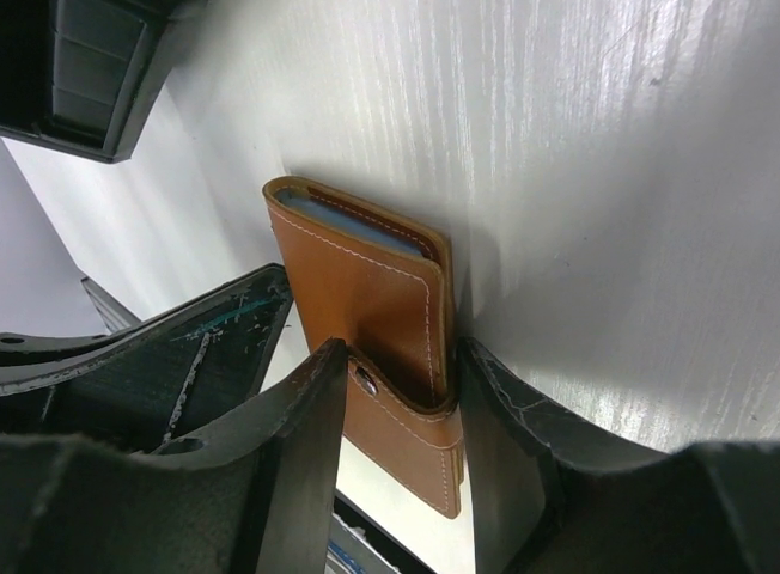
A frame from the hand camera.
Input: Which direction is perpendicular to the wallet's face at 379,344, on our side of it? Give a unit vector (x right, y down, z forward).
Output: x=-0.66, y=0.48, z=-0.58
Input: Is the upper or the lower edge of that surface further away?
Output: the lower edge
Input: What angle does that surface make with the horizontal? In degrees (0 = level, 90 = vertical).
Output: 3°
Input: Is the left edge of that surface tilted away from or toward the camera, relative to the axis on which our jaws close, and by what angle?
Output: away from the camera by 40°
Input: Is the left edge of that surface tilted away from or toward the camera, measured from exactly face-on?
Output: away from the camera
